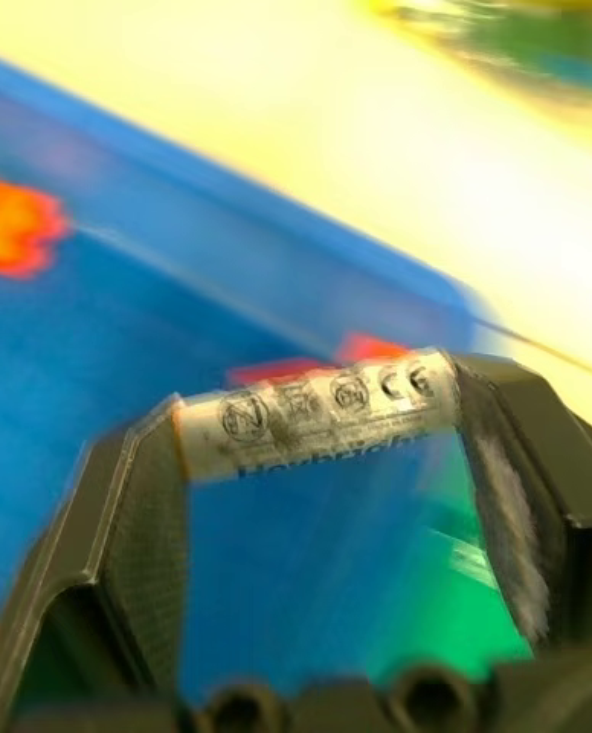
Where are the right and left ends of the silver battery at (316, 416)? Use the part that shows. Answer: (457, 385) and (178, 446)
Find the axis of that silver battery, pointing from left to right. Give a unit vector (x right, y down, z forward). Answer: (0.98, -0.22, 0.02)
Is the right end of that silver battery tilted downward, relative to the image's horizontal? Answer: no
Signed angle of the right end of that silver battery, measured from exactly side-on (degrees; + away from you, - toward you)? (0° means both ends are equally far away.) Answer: 2
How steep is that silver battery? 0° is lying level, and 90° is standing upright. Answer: 18°
